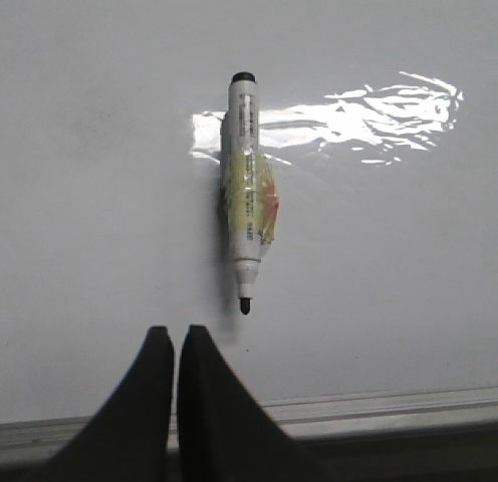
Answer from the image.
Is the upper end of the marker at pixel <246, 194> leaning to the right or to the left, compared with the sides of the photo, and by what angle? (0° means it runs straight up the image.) 3° to the left
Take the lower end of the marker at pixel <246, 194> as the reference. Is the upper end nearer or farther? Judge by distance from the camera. farther
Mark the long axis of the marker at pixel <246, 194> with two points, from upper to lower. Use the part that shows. <240, 72> and <252, 313>
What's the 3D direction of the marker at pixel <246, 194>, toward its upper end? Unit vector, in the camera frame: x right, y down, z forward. [-0.05, -0.96, 0.28]
